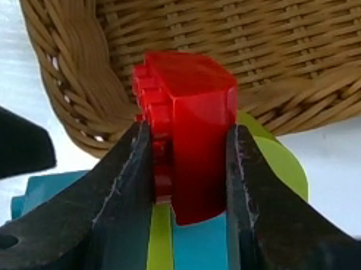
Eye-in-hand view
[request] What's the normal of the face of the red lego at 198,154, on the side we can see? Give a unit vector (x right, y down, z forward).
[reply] (0.28, 0.36, -0.89)
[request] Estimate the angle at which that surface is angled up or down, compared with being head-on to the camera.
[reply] 24° down.
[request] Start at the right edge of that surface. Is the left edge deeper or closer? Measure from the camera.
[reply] Closer.
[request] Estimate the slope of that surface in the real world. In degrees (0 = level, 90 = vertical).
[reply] 30°.
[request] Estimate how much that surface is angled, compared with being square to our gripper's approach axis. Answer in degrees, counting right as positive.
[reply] 23
